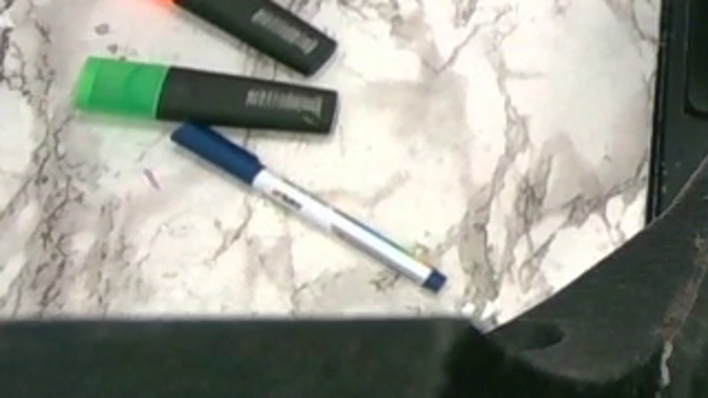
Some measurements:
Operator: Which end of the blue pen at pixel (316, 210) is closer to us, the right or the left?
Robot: the right end
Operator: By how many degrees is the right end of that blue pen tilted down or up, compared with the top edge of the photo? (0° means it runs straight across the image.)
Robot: 31° down
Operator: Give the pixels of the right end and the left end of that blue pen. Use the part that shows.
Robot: (443, 285) and (176, 128)
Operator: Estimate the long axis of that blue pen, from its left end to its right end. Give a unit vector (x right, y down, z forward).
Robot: [0.81, 0.55, -0.20]
